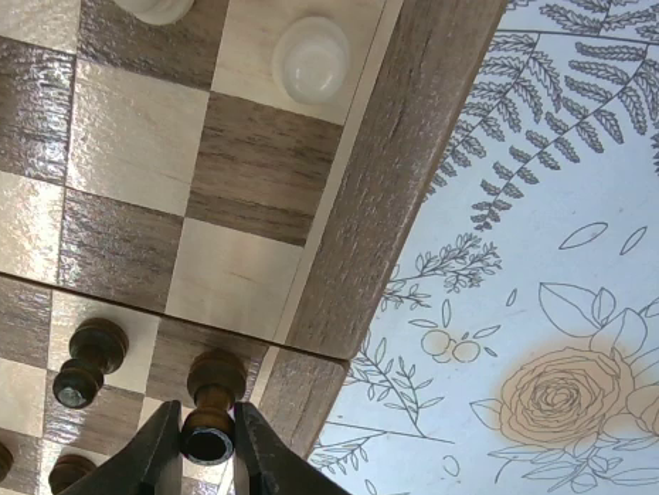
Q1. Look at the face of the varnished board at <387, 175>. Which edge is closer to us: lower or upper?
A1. upper

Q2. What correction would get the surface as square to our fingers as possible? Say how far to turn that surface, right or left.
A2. turn it right by 6 degrees

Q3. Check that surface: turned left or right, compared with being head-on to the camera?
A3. right

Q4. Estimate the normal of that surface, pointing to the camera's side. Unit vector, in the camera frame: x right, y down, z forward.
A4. x=0.09, y=0.37, z=-0.92

